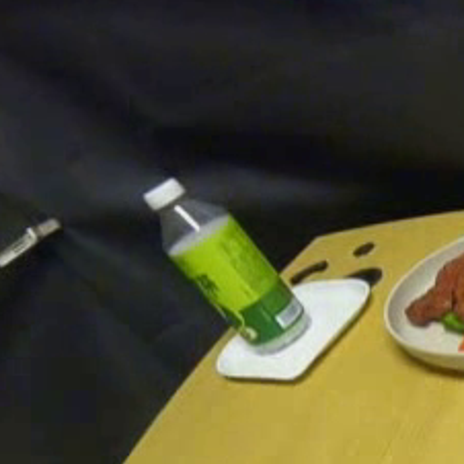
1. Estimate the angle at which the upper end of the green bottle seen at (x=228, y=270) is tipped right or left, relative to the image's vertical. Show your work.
Ends: upper (x=171, y=201); lower (x=287, y=342)
Result: left by 40°
